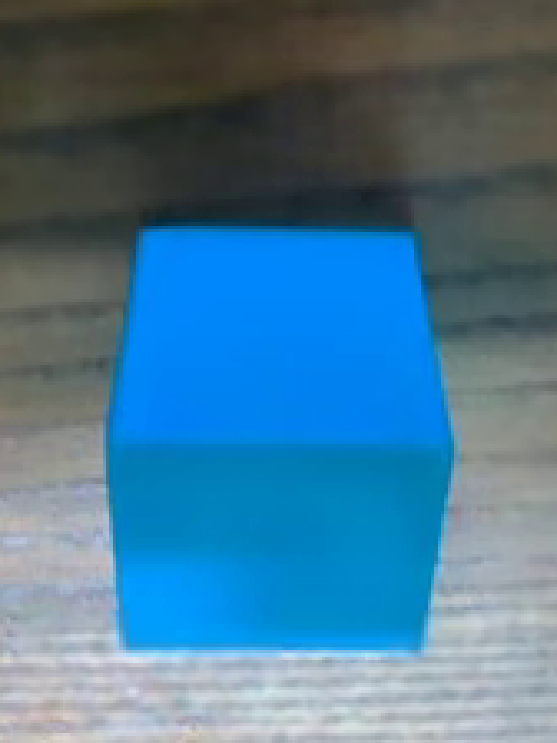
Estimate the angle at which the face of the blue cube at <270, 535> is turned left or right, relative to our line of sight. Left by 1°
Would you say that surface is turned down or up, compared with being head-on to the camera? Down
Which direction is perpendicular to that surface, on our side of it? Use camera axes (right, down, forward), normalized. (0.00, 0.63, -0.78)
